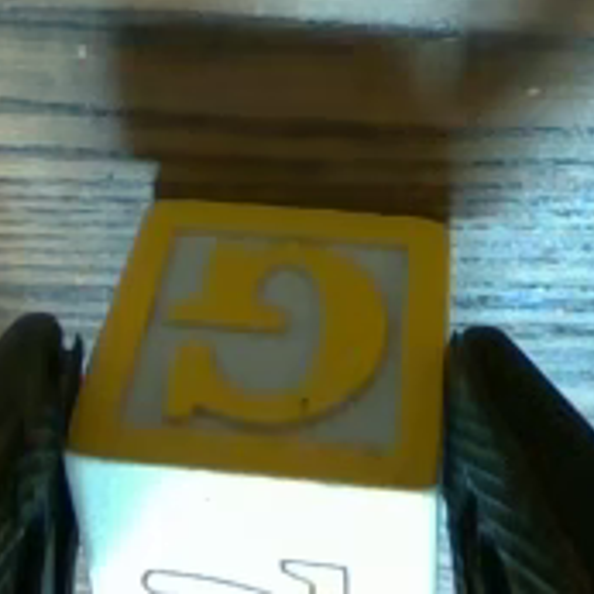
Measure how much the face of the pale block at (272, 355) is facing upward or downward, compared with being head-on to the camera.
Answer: upward by 41 degrees
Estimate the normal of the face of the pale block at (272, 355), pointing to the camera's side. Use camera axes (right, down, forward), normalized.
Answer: (0.00, -0.69, -0.72)
